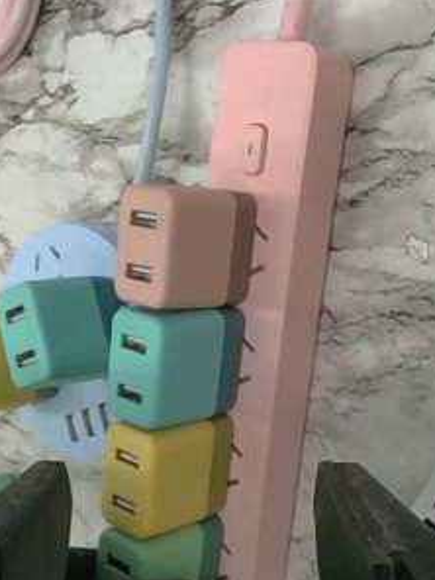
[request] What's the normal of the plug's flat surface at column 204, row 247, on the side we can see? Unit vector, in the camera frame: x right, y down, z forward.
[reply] [0.73, 0.17, -0.66]
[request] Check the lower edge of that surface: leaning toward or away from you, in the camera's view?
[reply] away
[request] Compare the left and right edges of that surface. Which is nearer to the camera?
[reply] left
